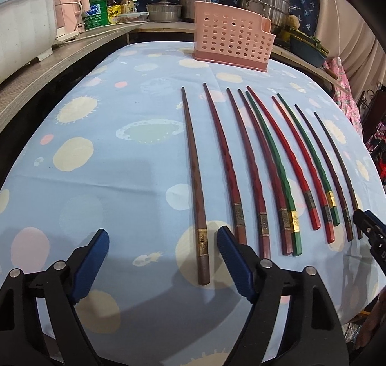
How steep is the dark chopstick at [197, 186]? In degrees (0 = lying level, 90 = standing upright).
0°
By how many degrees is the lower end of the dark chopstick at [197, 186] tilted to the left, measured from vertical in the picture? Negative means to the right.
-6
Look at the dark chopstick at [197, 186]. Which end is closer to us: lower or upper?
The lower end
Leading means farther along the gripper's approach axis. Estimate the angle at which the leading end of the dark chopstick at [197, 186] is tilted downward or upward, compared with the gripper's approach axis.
Upward by 44°
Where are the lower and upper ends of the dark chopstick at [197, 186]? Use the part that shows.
[203, 285] and [182, 87]
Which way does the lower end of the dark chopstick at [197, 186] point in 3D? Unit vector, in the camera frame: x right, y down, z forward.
x=0.08, y=0.86, z=-0.51
